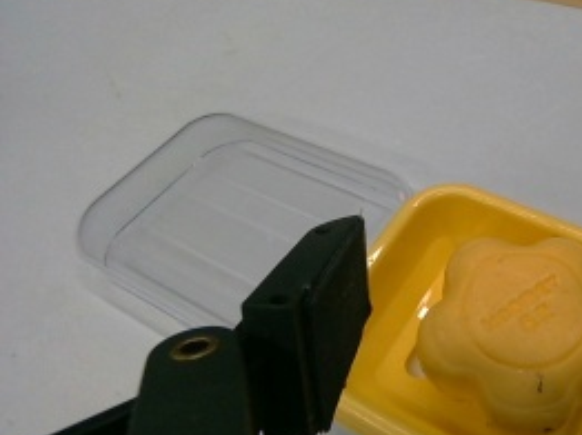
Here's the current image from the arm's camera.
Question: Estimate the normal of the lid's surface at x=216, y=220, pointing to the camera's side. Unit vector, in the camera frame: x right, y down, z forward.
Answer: (-0.33, -0.60, -0.73)

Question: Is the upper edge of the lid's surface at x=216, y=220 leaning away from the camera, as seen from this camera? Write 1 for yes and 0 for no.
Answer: 1

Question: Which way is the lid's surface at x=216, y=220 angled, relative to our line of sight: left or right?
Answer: Left.

